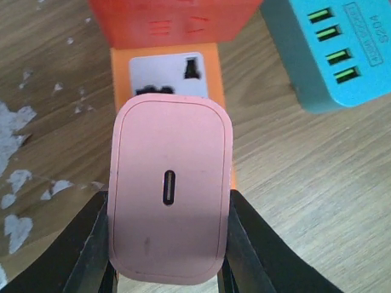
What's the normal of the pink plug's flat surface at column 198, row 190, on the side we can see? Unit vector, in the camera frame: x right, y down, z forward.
[0.09, 0.07, -0.99]
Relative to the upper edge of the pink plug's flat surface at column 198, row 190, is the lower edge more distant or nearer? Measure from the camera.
More distant
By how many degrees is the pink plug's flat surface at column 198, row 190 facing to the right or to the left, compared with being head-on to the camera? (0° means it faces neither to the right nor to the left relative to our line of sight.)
Right by 5°
